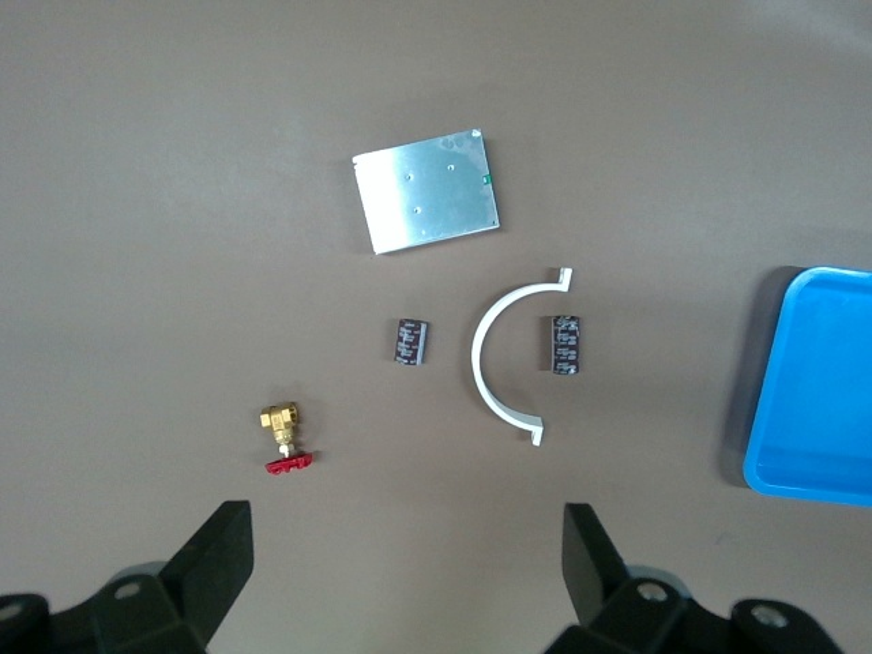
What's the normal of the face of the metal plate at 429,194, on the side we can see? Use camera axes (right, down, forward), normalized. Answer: x=0.02, y=0.19, z=-0.98
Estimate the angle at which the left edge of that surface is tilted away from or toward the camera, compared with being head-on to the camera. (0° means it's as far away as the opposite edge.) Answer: toward the camera by 1 degree
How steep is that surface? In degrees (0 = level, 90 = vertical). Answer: 2 degrees
